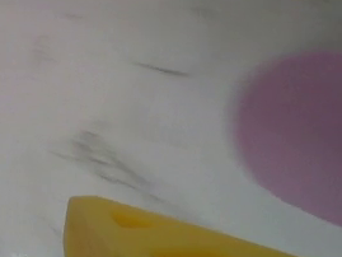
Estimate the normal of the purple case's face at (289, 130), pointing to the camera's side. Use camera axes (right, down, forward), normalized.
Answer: [-0.32, 0.11, -0.94]
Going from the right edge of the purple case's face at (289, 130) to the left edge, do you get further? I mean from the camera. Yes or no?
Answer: Yes.
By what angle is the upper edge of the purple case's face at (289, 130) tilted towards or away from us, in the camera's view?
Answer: Towards by 6°.
